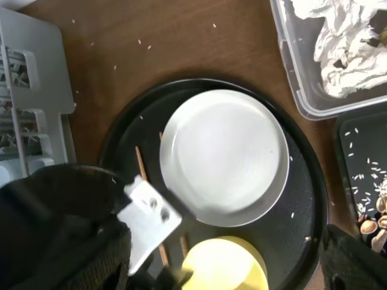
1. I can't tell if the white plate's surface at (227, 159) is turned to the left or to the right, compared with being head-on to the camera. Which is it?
Left.
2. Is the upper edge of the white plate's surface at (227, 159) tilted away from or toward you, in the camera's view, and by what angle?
8° toward.
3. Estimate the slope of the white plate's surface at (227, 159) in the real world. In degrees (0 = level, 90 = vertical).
3°.
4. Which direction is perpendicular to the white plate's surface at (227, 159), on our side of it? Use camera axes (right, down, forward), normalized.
x=-0.44, y=0.08, z=-0.90
